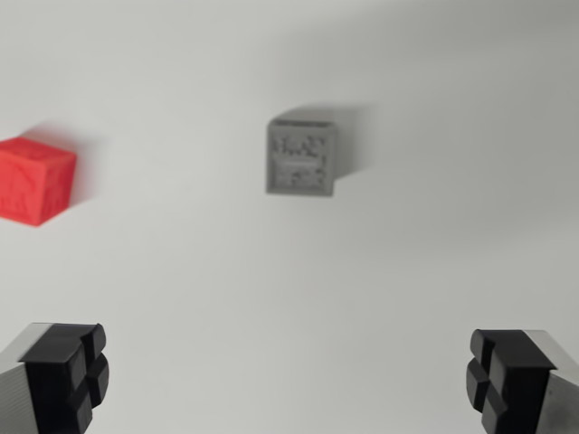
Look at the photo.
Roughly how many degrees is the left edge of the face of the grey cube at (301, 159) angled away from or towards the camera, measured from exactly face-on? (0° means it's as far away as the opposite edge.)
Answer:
Away by 2°
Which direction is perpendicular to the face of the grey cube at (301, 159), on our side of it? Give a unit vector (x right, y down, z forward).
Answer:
(-0.06, 0.26, -0.96)
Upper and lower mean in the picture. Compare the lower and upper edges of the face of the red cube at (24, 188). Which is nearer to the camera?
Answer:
Upper
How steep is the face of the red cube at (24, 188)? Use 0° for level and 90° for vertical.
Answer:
1°
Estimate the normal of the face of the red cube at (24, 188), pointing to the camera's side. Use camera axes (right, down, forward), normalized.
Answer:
(-0.03, 0.30, -0.95)
